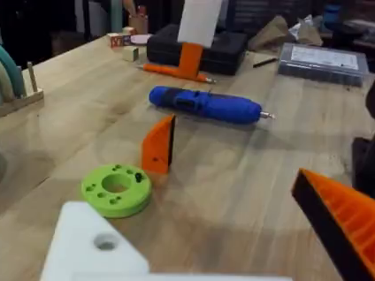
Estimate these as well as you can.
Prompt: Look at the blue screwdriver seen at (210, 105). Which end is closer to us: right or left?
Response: right

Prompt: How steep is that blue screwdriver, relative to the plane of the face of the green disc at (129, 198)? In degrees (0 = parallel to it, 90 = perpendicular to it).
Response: 1°

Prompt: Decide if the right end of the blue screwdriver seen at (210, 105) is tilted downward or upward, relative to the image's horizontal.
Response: down

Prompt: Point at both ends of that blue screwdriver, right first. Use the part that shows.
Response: (274, 118) and (149, 93)

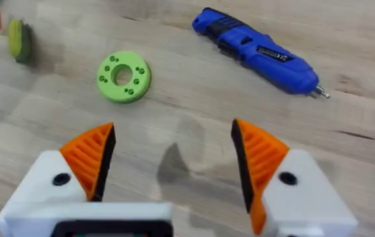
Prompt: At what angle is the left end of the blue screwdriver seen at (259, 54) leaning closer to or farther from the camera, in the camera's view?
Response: 6° farther

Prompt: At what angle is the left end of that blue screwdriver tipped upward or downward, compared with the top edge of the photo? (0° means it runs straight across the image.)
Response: 34° up

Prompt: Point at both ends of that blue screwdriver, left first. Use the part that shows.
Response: (198, 13) and (327, 99)

